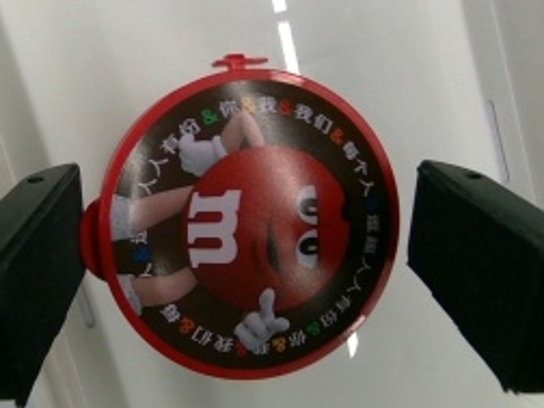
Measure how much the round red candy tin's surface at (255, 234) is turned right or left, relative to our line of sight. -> right by 11 degrees
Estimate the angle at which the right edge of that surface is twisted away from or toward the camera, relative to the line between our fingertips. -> away from the camera by 5 degrees
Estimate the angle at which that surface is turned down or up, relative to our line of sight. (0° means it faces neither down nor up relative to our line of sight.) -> down by 11 degrees
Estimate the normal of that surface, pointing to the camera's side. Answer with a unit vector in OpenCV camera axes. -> [0.23, 0.12, -0.97]
